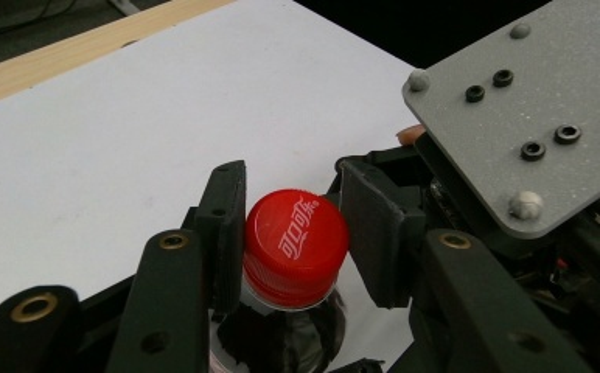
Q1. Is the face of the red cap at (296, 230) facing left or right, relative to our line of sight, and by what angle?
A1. right by 13°

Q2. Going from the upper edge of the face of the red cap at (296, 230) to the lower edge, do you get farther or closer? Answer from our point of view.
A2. closer

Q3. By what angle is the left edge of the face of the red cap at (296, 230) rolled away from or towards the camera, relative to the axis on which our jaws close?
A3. towards the camera by 7°

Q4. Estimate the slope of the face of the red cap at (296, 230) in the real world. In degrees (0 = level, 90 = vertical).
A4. 4°

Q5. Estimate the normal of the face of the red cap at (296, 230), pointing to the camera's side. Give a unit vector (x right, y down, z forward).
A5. [0.20, -0.62, -0.76]

